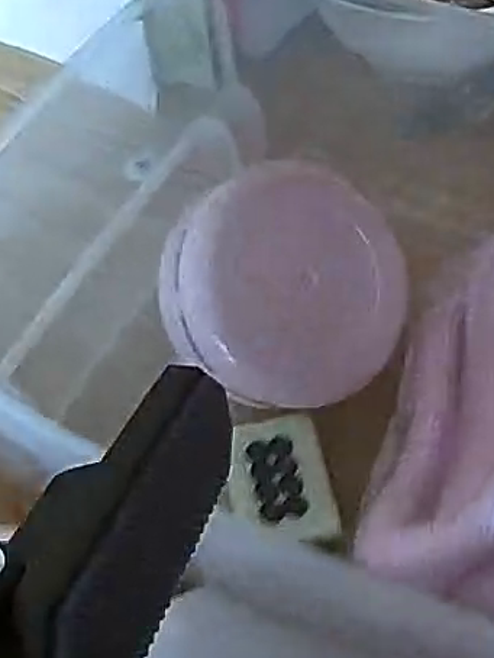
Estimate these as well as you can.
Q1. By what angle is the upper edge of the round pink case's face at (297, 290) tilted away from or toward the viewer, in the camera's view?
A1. Toward the viewer by 3°.

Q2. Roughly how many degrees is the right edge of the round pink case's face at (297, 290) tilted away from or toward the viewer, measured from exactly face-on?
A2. Away from the viewer by 25°.

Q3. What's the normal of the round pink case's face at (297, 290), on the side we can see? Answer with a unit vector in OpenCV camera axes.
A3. (0.36, 0.09, -0.93)

